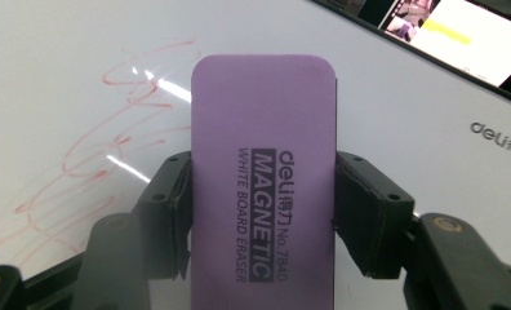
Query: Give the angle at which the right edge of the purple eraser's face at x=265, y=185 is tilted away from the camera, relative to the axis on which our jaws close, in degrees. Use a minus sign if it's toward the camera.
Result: -1
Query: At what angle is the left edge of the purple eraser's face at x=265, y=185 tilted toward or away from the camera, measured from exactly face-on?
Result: toward by 5°
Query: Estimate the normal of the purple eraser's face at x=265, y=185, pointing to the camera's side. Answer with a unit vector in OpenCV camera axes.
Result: x=0.06, y=-0.05, z=-1.00
